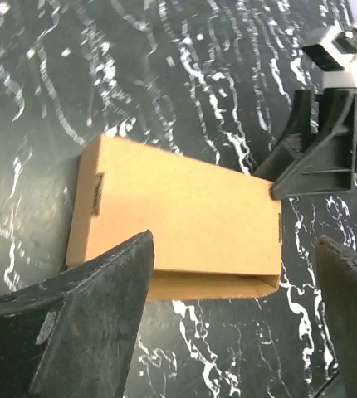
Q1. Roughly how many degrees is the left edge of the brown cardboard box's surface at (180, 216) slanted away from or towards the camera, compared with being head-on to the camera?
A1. towards by 30 degrees

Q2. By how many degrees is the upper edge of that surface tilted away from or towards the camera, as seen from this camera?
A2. away by 9 degrees

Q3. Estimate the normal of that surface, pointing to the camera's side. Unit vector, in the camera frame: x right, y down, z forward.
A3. x=0.49, y=-0.19, z=-0.85

